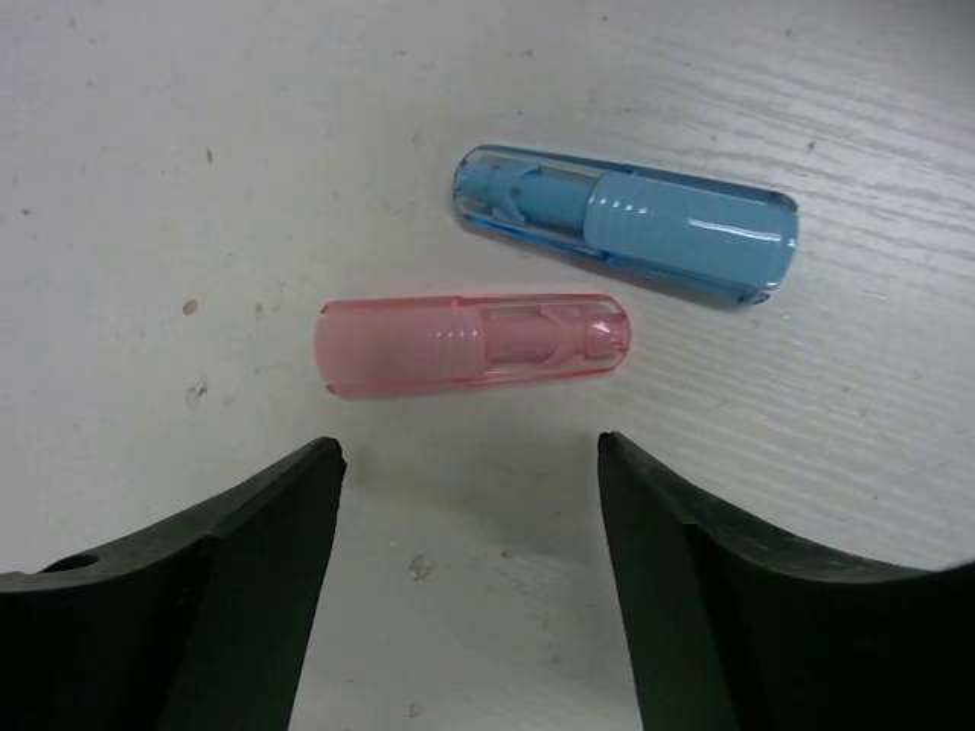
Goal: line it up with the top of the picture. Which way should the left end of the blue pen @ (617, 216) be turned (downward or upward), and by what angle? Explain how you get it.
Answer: Ends: left (455, 175); right (790, 260)
Result: Turn it down by 14°
